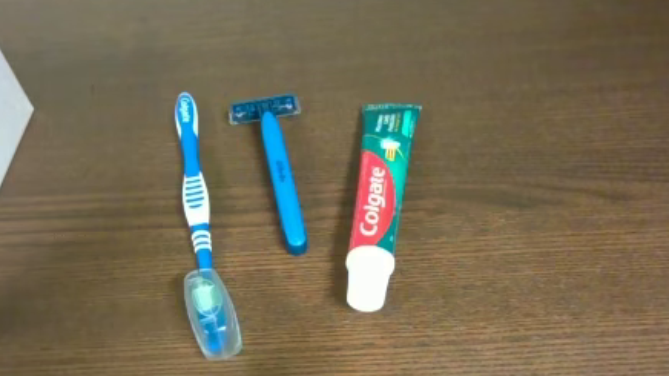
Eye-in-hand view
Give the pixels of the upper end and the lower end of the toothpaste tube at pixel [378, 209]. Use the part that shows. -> [393, 103] and [362, 311]
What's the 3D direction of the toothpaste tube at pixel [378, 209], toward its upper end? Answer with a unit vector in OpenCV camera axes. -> x=0.15, y=-0.69, z=0.71
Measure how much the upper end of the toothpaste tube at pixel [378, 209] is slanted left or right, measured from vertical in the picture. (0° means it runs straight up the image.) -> Right by 8 degrees
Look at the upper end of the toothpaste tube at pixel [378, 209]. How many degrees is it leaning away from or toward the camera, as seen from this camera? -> Away by 46 degrees
